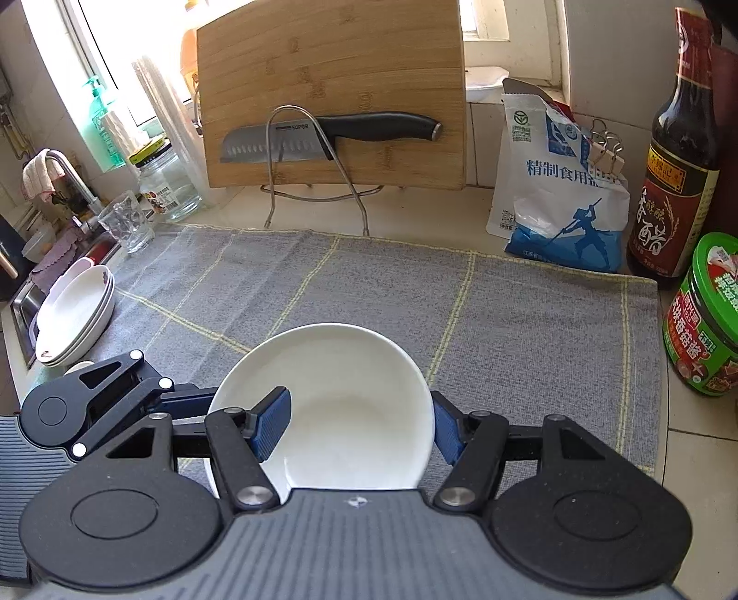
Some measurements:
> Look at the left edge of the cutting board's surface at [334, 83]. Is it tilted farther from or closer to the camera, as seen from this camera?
farther
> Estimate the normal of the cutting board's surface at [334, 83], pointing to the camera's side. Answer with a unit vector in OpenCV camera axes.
x=-0.46, y=0.42, z=-0.79
